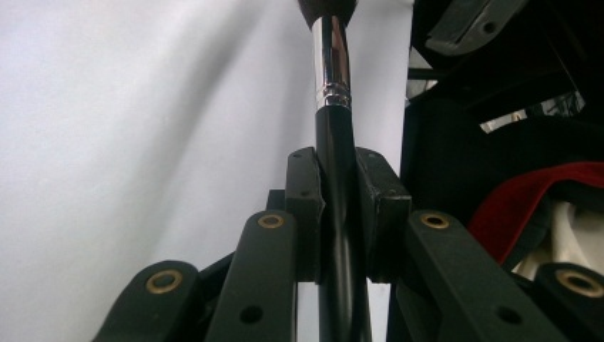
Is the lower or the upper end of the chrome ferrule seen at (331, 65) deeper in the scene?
The upper end.
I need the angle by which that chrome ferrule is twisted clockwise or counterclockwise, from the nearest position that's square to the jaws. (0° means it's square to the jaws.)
1 degree counterclockwise.
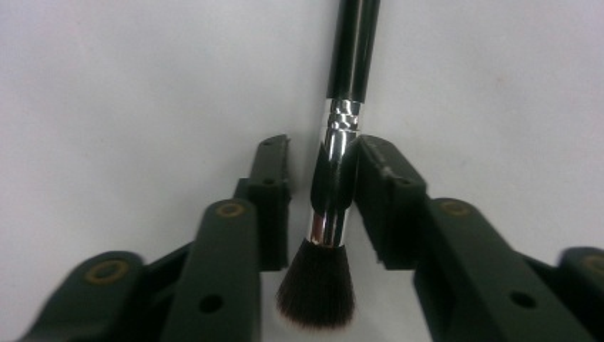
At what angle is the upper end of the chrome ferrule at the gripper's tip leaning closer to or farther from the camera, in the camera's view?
8 degrees closer to the camera.
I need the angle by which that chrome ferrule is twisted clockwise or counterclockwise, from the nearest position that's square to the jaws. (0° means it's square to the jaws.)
8 degrees clockwise.
